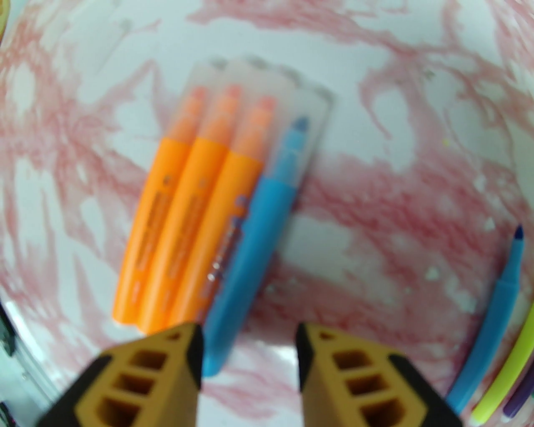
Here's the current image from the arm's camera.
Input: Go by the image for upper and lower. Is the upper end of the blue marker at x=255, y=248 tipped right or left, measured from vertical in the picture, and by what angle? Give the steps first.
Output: Ends: upper x=306, y=117; lower x=201, y=374
Result: 22° right
